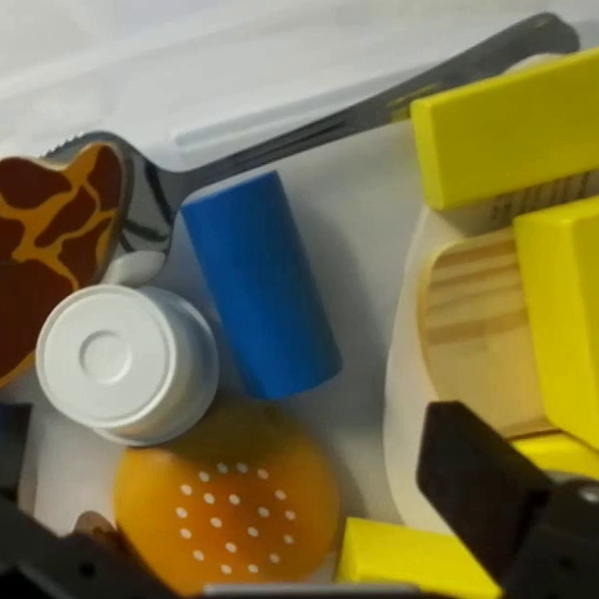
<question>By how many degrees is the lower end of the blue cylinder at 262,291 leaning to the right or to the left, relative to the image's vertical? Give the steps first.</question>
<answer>Ends: lower 300,394; upper 223,188
Result: To the right by 20 degrees.</answer>
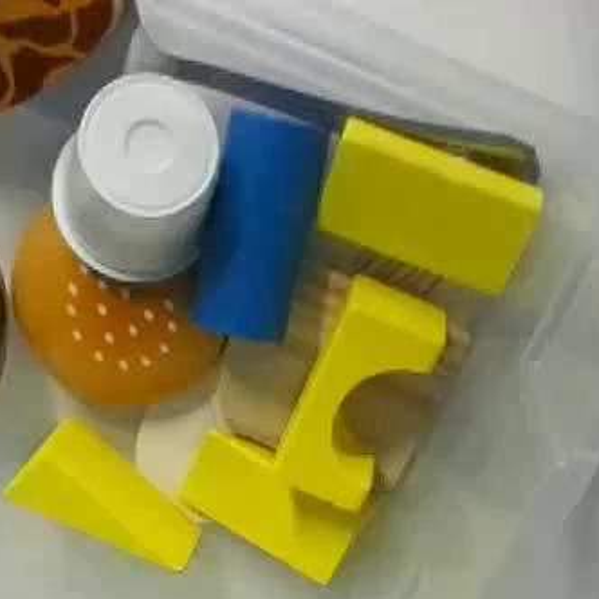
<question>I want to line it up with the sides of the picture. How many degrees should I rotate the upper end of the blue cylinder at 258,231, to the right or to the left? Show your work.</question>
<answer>Ends: upper 283,118; lower 234,338
Result: Turn it to the left by 12 degrees.</answer>
